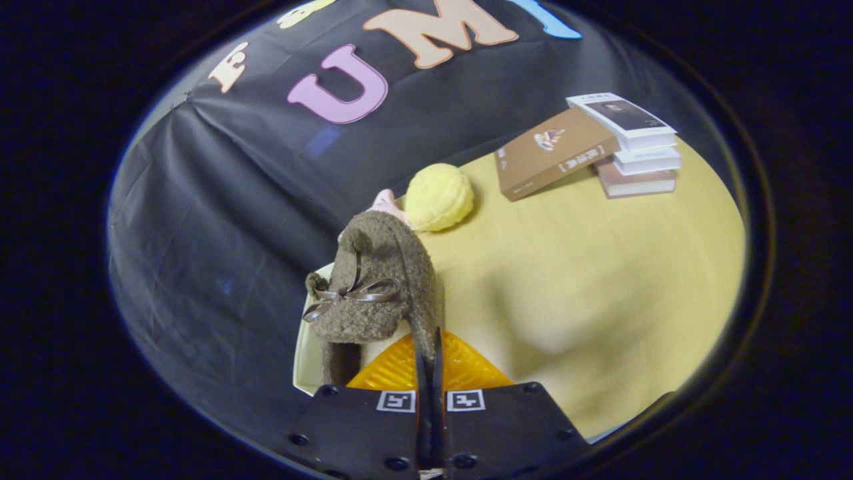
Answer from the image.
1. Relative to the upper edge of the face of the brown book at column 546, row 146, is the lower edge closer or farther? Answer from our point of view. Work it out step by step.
Normal (right, down, forward): (-0.79, -0.40, -0.47)
Result: Closer.
